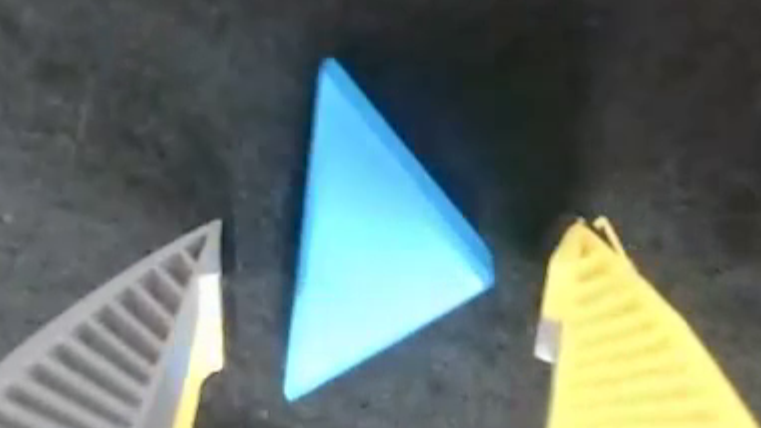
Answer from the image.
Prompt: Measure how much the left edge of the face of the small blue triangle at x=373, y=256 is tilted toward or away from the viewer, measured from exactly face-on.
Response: 3 degrees away from the viewer

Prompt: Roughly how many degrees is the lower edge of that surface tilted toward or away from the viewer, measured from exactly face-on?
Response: 29 degrees away from the viewer

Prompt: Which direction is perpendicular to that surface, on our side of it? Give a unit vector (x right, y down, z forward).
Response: x=-0.03, y=0.44, z=-0.90

